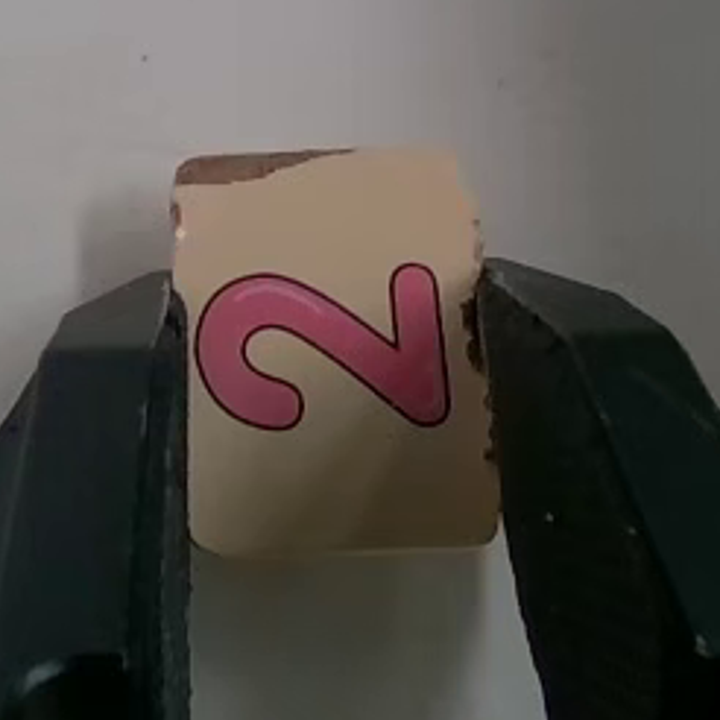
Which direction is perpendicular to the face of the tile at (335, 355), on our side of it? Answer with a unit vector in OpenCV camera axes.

x=0.12, y=-0.21, z=-0.97

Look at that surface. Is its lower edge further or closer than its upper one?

Closer.

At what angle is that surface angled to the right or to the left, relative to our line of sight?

6° right.

